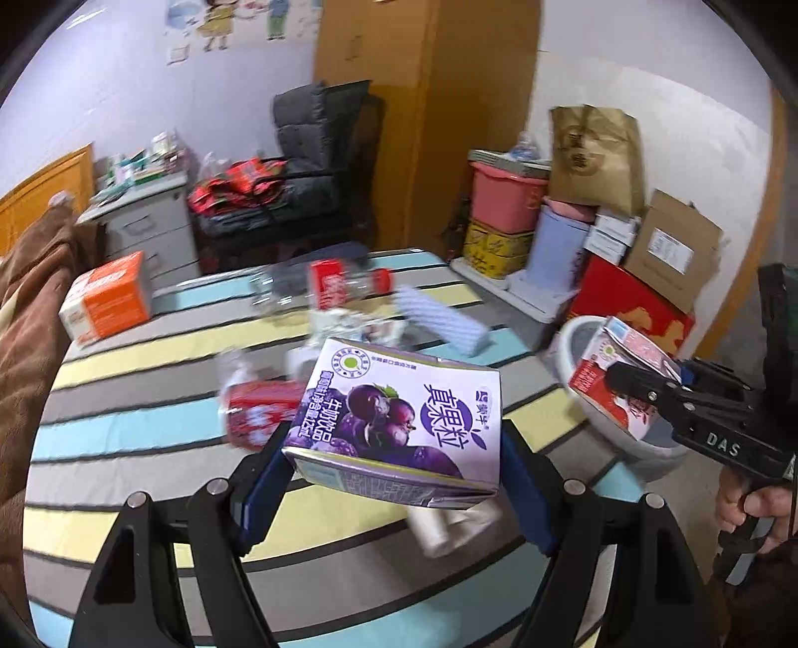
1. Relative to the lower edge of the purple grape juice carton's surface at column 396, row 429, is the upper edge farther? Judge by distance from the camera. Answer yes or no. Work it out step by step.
Normal (right, down, forward): x=0.13, y=-0.68, z=-0.72
Result: Yes
